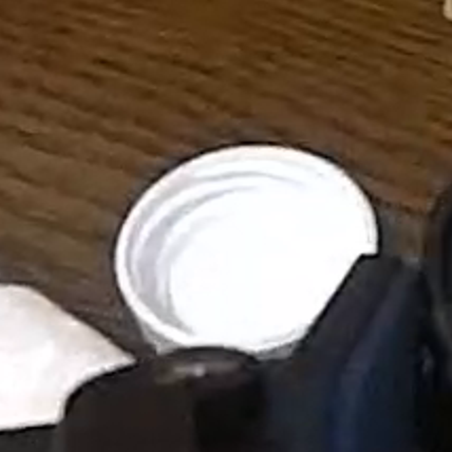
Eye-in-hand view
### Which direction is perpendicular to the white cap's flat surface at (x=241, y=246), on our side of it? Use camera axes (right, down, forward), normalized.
(-0.24, -0.61, -0.76)

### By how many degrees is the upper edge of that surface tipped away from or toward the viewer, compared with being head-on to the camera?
away by 38 deg

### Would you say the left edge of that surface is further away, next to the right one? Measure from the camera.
yes

